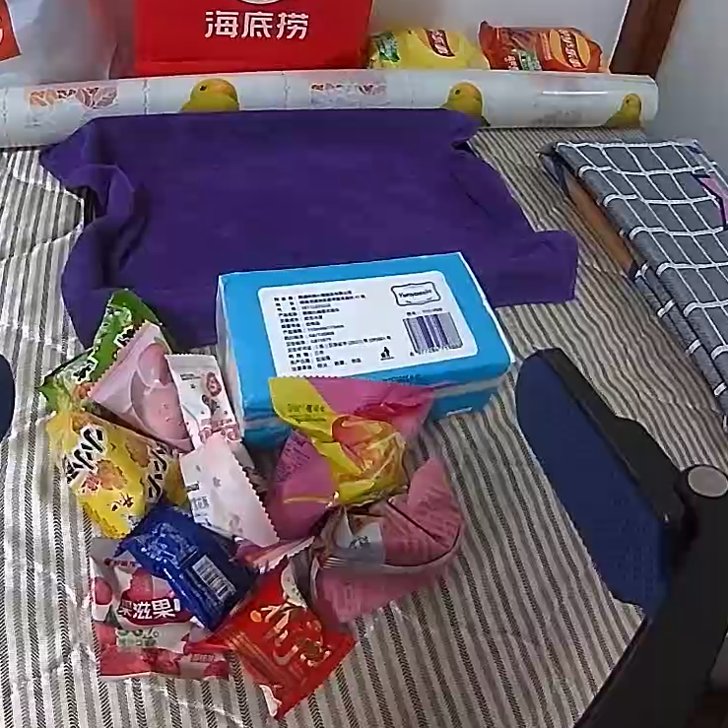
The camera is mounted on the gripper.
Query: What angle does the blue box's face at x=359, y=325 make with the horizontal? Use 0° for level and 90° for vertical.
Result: 2°
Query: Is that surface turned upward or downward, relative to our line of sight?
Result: up
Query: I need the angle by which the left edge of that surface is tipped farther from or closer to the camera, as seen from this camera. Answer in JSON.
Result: {"direction": "closer", "degrees": 14}
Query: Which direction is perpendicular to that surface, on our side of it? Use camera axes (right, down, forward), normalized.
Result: (0.20, -0.54, -0.81)
